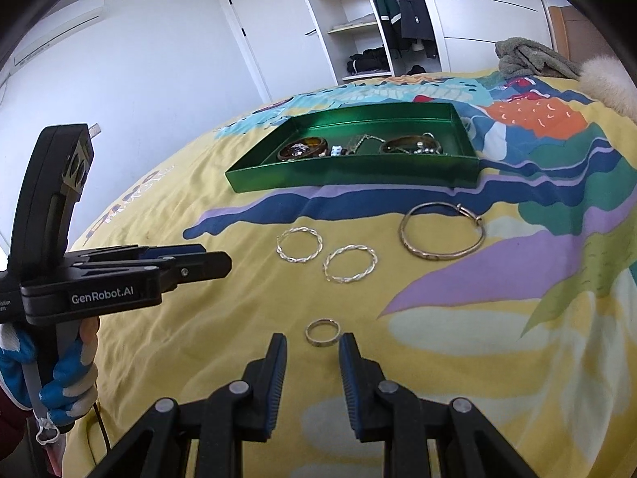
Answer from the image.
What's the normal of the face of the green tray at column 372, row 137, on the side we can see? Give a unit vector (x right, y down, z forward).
[-0.24, -0.77, -0.60]
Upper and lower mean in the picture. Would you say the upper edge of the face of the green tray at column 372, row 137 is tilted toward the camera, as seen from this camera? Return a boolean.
False
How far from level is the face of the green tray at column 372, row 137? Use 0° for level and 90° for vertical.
5°.
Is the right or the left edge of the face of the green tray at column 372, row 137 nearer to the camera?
Right.
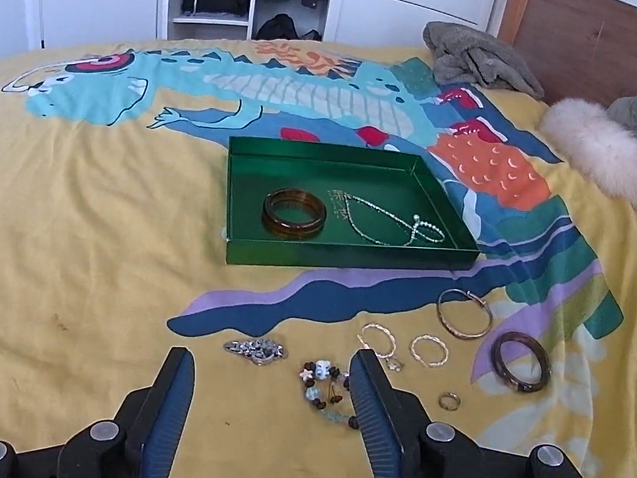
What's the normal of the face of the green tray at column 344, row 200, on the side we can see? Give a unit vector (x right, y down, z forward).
[0.19, -0.73, -0.65]
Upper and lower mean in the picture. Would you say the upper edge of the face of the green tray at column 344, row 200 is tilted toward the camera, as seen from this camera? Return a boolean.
False
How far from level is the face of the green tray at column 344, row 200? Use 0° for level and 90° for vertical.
0°.
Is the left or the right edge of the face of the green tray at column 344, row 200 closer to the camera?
Left.
